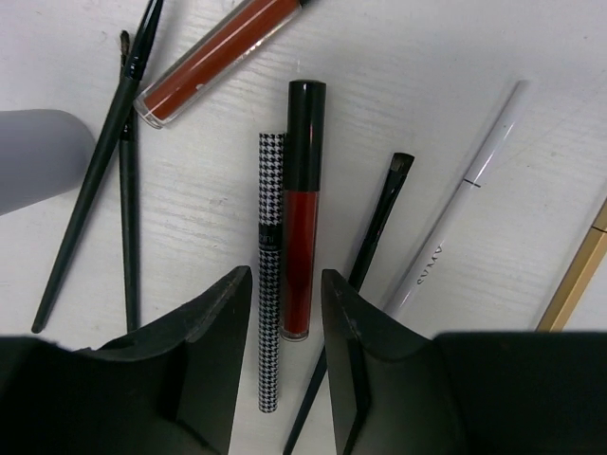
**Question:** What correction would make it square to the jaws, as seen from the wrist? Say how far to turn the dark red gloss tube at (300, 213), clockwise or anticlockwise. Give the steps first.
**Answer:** Ends: upper (307, 80); lower (294, 341)
Axis, lower to upper (right, down, forward): (0.05, -0.94, -0.34)
Fingers: (0.00, -0.76, 0.65)
Result: turn it 3 degrees anticlockwise

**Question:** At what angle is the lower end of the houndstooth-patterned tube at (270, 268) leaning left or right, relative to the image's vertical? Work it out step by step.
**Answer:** Ends: lower (267, 411); upper (272, 133)
Result: 1 degree left

